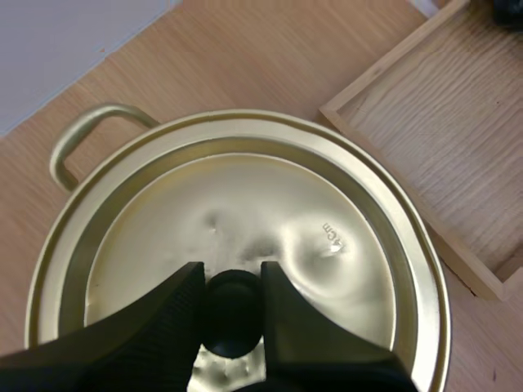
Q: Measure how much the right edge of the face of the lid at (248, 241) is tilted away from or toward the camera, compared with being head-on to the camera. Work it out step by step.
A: Normal (right, down, forward): (-0.04, -0.11, -0.99)
Result: toward the camera by 5 degrees
